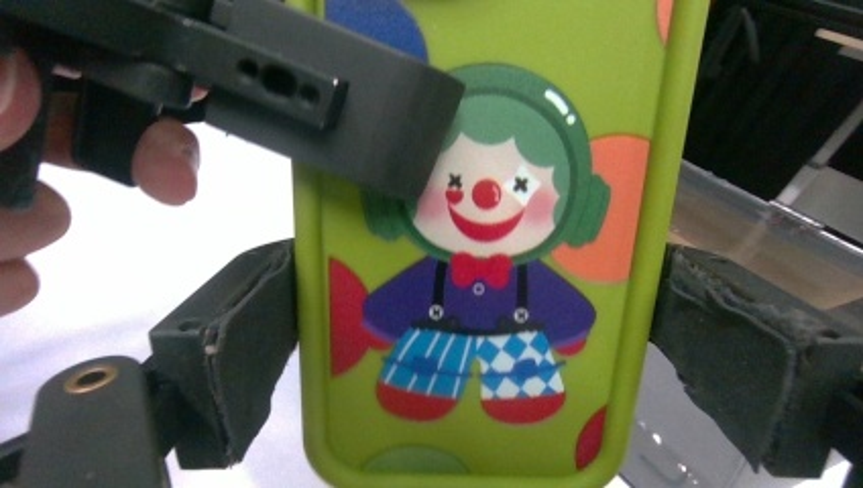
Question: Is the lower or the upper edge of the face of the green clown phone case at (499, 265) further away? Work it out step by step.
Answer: Normal (right, down, forward): [-0.02, 0.18, -0.98]
Result: Lower.

